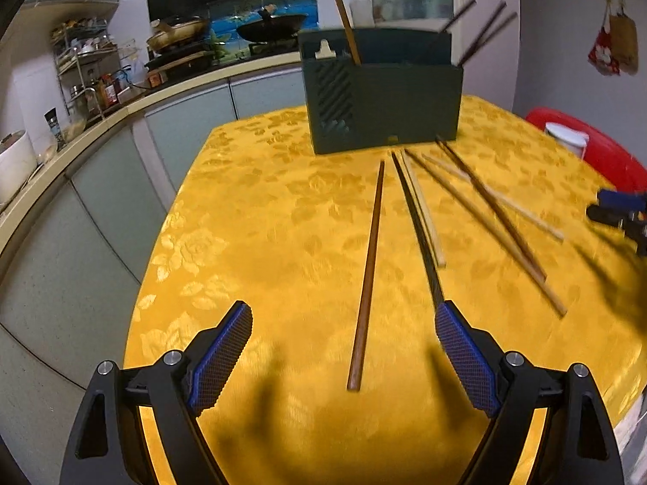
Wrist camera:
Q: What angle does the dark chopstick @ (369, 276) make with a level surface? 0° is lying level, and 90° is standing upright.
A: 1 degree
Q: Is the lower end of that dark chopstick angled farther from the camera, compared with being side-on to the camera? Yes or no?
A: No
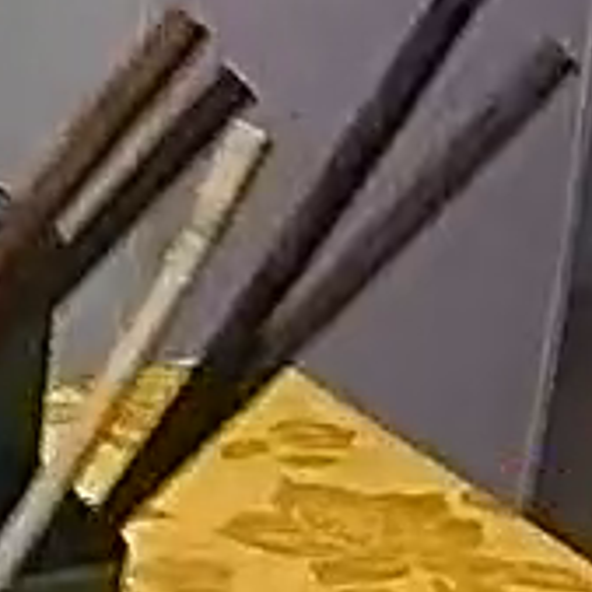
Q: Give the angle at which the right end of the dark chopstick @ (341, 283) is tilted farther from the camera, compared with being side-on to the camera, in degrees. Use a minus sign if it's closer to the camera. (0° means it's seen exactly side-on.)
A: -4
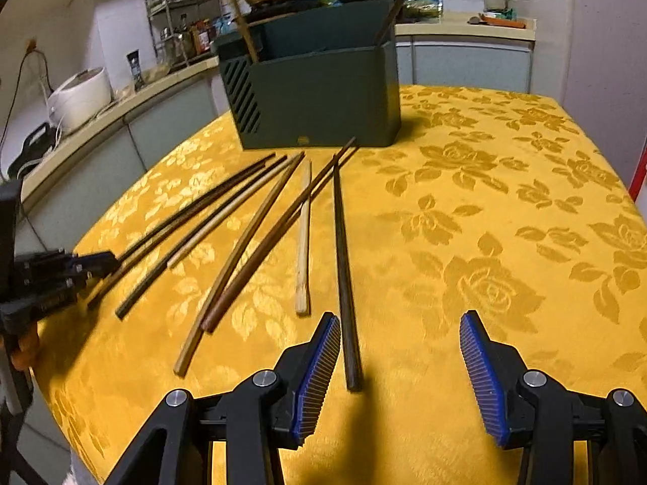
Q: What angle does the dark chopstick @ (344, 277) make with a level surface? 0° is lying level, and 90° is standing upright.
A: 1 degree
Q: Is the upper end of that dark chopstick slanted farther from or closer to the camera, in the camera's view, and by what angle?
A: Farther from the camera by 52 degrees
